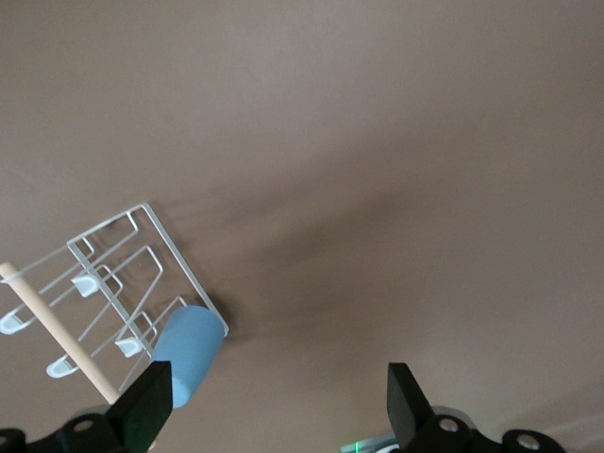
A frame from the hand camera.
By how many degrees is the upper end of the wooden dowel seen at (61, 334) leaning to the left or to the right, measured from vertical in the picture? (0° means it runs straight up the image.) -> 40° to the left.
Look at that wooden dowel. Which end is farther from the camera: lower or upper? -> The lower end.
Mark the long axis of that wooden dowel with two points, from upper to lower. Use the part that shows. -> (2, 263) and (116, 400)
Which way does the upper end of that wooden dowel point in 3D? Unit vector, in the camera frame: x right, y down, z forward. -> (-0.42, -0.86, -0.31)
